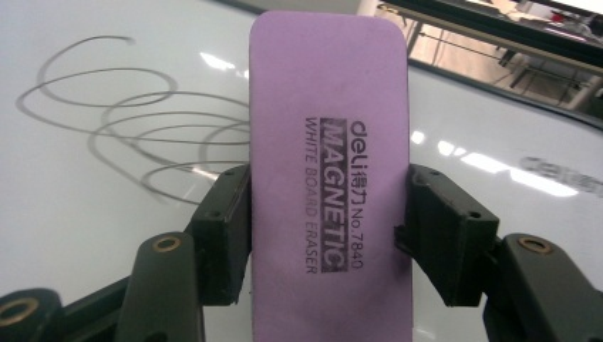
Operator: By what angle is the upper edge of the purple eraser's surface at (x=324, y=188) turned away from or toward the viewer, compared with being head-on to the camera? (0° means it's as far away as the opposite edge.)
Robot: 6 degrees toward
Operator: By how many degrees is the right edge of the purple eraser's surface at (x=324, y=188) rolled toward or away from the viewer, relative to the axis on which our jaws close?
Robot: 4 degrees away
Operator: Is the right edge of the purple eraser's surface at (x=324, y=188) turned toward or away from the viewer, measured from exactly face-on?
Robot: Away
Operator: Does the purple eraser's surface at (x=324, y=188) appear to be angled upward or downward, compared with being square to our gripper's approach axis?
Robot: Up
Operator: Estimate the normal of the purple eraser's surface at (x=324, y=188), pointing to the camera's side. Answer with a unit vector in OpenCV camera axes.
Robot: x=0.08, y=0.05, z=-1.00
